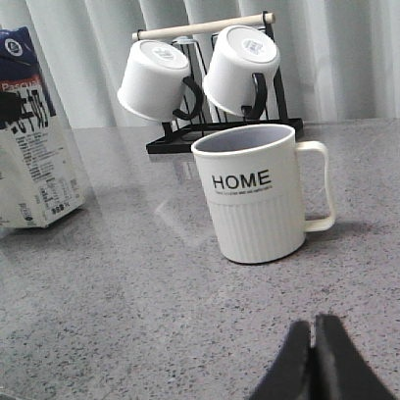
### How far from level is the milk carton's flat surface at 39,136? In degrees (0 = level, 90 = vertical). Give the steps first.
Normal (right, down, forward): x=0.86, y=0.02, z=-0.51
Up: x=-0.22, y=-0.91, z=-0.34
Result: 88°

